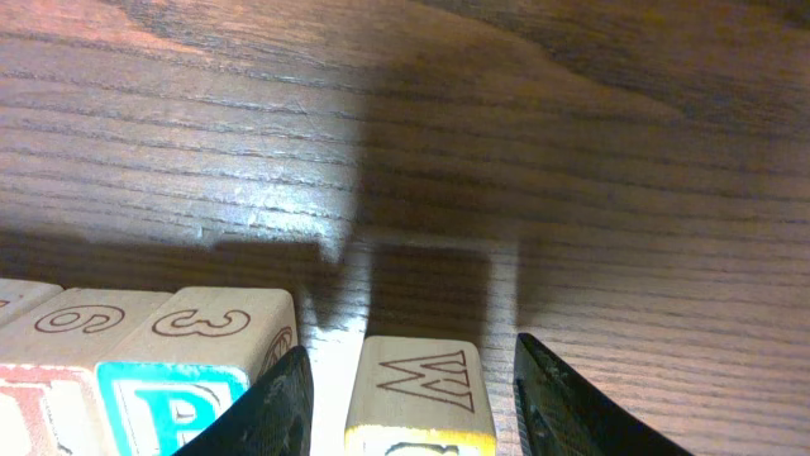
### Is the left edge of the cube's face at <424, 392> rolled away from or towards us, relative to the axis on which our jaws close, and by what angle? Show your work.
Normal (right, down, forward): [0.02, -0.93, -0.36]
Line between the fingertips: [1.00, 0.01, 0.00]
Result: Towards by 1 degree

